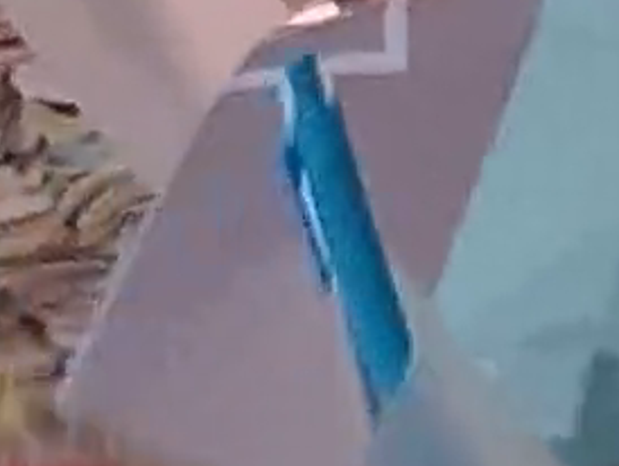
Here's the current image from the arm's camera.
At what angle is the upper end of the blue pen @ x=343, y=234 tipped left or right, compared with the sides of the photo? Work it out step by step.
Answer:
Ends: upper x=292, y=56; lower x=400, y=409
Result: left by 17°
